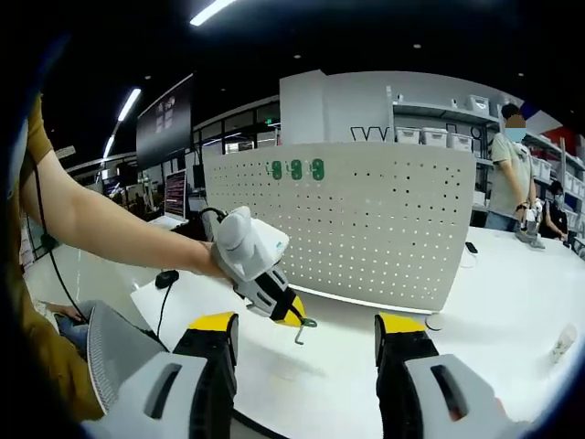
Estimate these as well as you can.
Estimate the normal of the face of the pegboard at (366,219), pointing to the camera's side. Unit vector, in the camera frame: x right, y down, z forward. [-0.49, 0.28, -0.82]
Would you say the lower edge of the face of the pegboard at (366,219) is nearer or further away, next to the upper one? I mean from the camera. further away
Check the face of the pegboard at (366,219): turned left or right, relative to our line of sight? left
